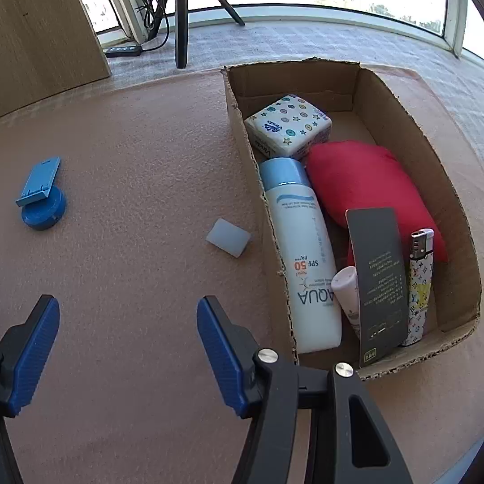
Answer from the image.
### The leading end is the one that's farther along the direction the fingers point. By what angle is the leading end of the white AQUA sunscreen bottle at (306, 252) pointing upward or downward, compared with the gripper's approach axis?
46° upward

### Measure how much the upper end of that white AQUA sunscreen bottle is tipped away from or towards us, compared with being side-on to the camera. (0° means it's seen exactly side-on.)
22° away from us

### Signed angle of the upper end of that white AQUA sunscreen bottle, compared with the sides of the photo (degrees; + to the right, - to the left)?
-14

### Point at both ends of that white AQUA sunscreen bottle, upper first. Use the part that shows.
(276, 157) and (323, 350)

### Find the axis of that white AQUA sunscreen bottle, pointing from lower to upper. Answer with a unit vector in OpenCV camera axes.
[-0.17, -0.89, 0.42]

